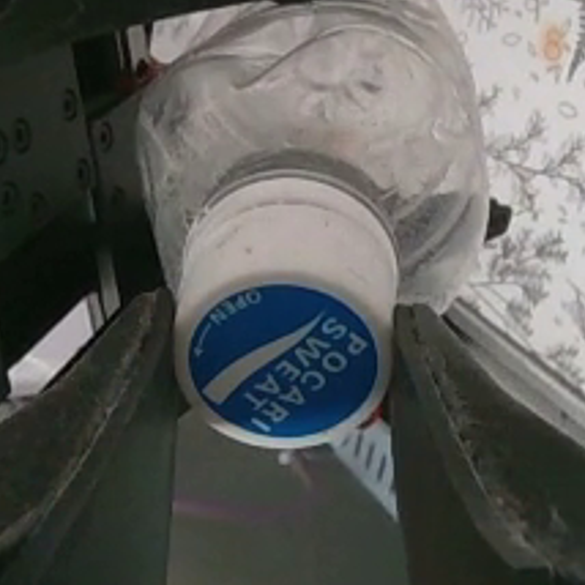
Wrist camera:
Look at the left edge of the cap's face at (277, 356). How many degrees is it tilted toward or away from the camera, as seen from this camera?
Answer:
Away by 2 degrees.
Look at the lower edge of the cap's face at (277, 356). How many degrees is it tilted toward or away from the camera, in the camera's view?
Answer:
Away by 29 degrees.
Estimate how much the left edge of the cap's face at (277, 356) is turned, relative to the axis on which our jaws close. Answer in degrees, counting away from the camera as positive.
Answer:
0
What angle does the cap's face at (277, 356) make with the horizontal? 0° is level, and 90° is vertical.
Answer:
56 degrees.
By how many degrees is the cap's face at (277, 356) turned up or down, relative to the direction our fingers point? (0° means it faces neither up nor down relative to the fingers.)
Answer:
Up by 30 degrees.
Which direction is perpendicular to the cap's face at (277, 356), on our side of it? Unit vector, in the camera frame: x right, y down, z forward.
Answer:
(-0.02, 0.43, -0.90)
